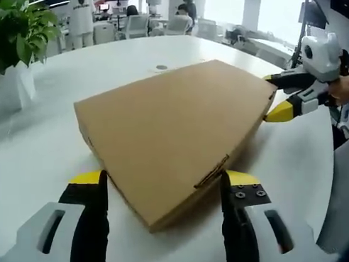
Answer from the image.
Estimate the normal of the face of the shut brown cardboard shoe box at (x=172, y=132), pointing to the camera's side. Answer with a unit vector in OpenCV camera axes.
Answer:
(0.10, -0.70, -0.71)
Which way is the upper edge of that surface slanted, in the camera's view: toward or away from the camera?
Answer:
Away.
